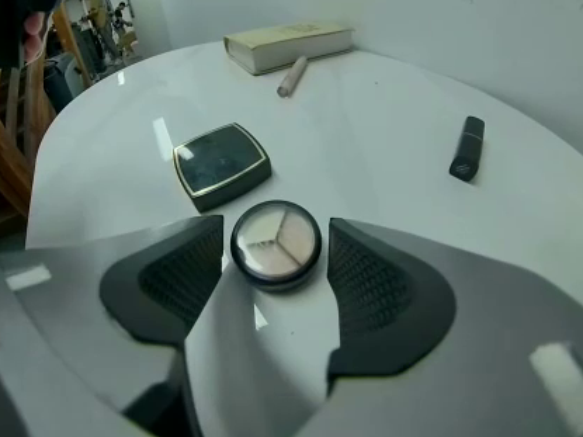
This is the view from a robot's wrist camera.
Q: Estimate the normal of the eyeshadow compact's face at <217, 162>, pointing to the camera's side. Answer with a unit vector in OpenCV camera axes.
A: (-0.03, -0.47, -0.88)
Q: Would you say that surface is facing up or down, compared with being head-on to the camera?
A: up
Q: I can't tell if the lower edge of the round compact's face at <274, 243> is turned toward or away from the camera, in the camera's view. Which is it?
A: toward the camera
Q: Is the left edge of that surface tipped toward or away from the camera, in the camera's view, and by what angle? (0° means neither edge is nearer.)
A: away from the camera by 6°
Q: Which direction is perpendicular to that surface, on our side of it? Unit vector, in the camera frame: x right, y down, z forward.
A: (-0.04, -0.46, -0.89)
